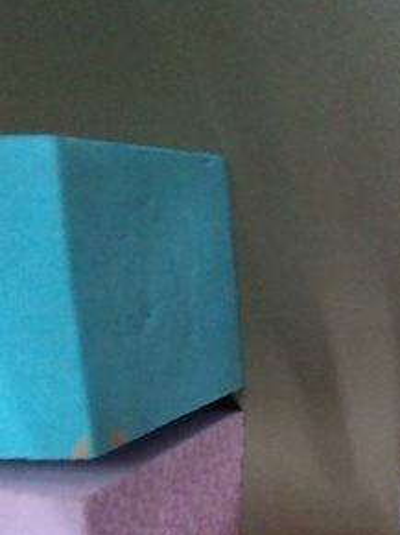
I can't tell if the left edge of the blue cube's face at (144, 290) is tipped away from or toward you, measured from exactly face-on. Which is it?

toward me

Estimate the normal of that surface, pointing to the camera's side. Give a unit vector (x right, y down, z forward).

x=0.86, y=-0.05, z=-0.51

